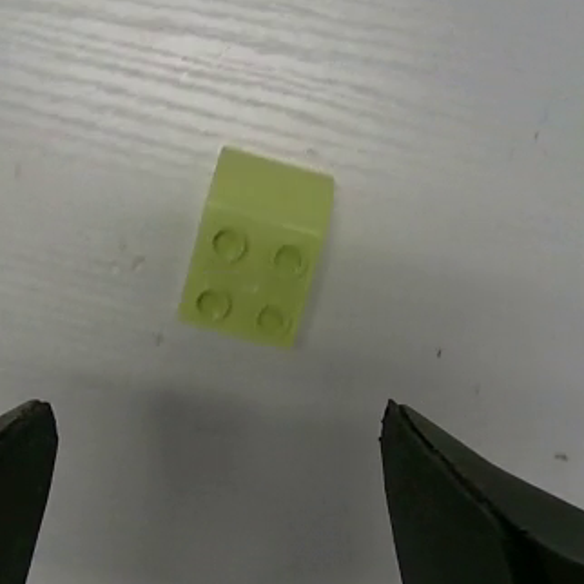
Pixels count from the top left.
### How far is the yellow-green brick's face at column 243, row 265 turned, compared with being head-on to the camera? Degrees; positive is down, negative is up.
9

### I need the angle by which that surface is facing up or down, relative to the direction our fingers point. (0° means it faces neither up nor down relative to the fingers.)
Up by 36 degrees

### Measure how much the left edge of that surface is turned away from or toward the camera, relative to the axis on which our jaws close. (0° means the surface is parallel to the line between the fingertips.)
Away by 2 degrees

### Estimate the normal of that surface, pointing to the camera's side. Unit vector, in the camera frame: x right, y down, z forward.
(0.02, 0.19, -0.98)

